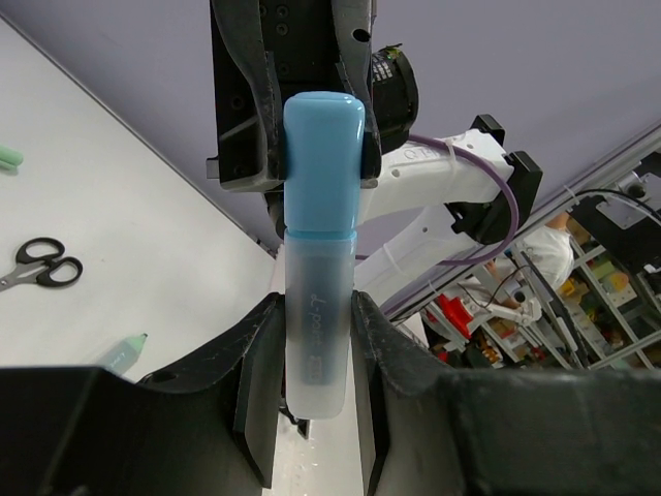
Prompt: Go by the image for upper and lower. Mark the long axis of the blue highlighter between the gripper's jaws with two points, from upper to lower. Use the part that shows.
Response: <326, 92> and <315, 419>

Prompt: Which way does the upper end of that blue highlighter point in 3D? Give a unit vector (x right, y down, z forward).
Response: (0.04, -0.90, -0.44)

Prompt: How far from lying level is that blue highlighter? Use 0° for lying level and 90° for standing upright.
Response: 44 degrees.

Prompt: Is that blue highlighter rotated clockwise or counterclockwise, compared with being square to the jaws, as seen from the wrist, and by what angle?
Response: Clockwise by 3 degrees.

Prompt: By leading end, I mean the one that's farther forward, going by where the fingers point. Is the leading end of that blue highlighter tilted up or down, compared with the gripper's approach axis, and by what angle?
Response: Up by 66 degrees.

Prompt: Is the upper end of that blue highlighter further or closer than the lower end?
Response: Closer.

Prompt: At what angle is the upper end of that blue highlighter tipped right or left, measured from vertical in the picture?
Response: Right by 2 degrees.

